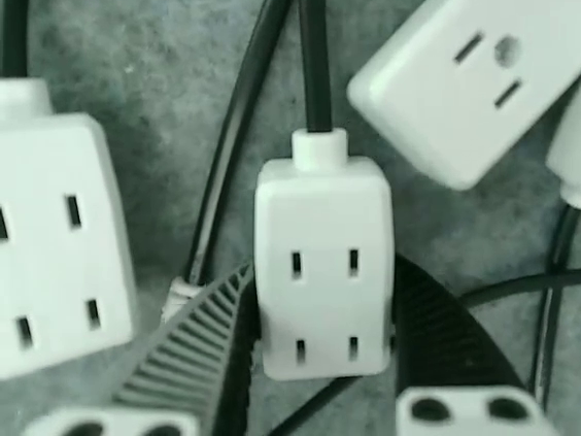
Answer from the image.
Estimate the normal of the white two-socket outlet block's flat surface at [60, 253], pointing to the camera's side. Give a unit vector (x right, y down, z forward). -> (0.30, 0.22, -0.93)
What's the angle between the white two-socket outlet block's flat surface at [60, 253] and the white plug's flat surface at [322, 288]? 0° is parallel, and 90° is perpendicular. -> 22 degrees
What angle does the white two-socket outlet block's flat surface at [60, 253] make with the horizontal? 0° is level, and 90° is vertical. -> 19 degrees
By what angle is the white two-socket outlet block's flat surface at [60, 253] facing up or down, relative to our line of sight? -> 17 degrees down
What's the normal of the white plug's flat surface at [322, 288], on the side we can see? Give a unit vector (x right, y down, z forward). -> (-0.05, 0.36, -0.93)
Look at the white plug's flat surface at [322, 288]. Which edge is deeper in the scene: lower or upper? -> the lower edge
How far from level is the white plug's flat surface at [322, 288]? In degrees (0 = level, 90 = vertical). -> 4 degrees
